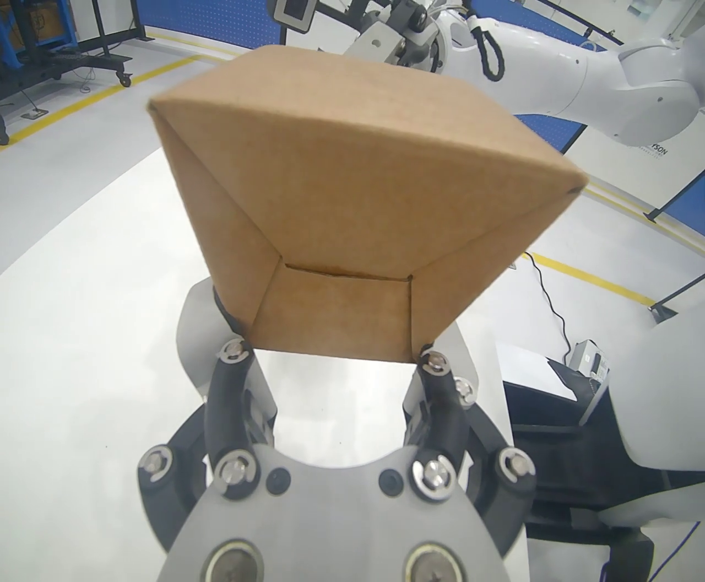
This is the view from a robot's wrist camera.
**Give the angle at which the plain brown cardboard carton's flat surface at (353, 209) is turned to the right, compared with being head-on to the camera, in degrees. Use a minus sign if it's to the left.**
-4

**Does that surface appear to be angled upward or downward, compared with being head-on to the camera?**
downward

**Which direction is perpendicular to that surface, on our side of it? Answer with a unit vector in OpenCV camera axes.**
[-0.06, 0.82, -0.57]

